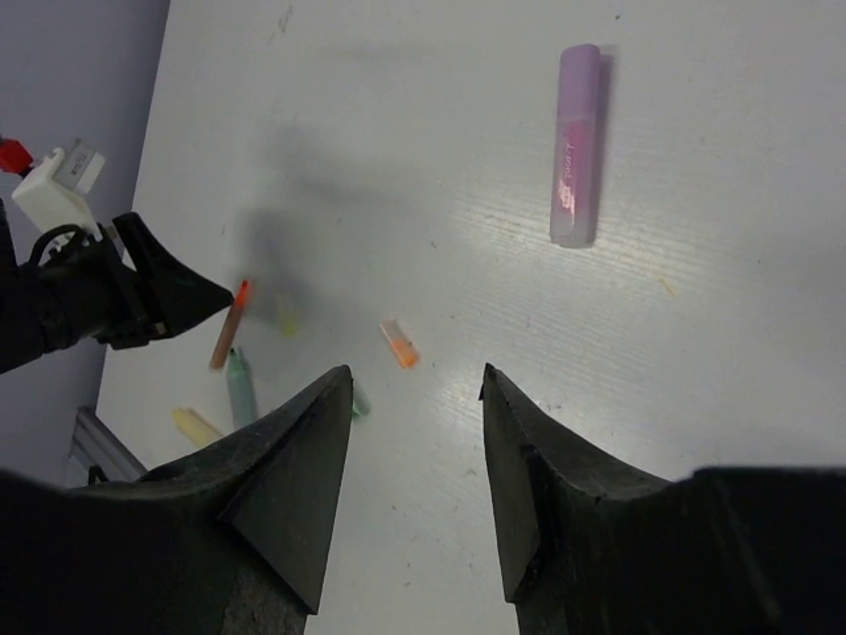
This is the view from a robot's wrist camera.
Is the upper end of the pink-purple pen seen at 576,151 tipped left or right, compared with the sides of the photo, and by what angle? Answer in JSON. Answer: {"direction": "right", "degrees": 3}
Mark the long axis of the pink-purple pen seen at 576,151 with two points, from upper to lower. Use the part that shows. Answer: 583,44 and 571,248
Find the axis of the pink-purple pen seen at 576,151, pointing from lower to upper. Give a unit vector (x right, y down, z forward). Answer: [0.05, -1.00, -0.06]
